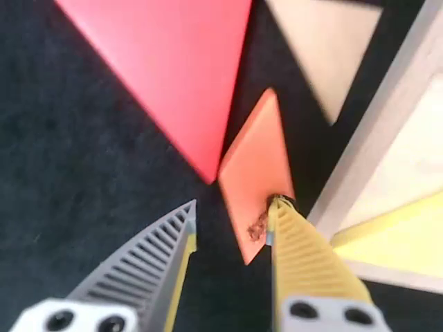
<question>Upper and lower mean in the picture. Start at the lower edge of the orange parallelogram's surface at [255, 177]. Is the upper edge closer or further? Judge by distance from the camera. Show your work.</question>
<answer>Normal (right, down, forward): (0.04, 0.48, -0.87)
Result: closer</answer>
